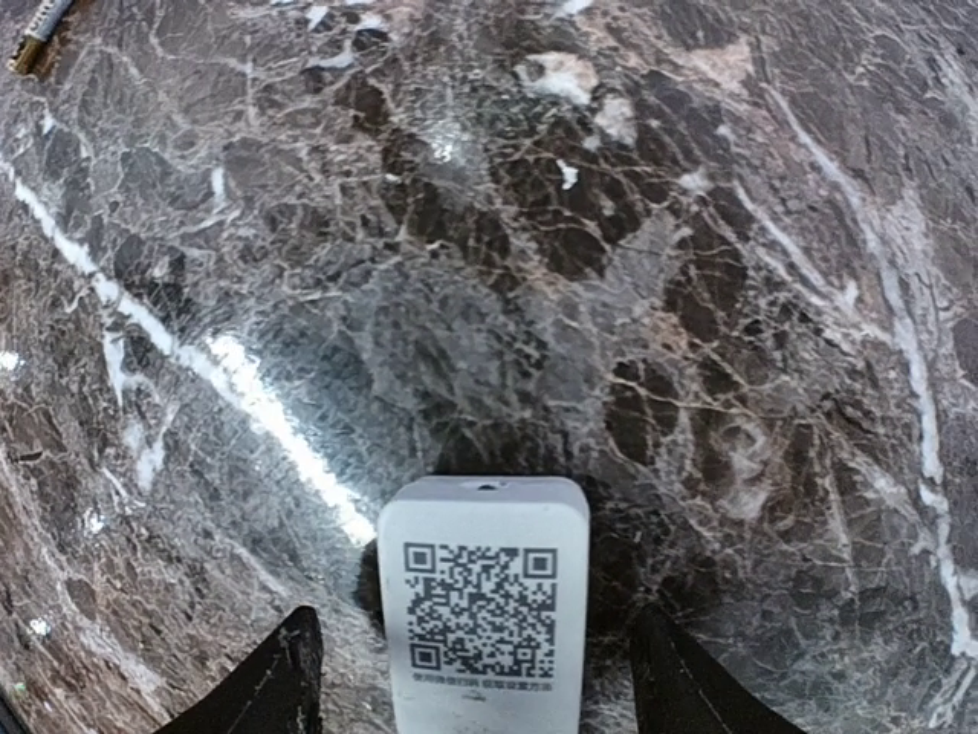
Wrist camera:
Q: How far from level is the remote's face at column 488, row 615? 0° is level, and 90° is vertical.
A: 1 deg
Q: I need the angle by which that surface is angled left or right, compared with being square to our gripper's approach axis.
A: 9 deg left
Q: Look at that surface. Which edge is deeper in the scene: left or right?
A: left
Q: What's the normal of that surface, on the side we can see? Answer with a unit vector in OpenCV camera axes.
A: [-0.12, 0.02, -0.99]
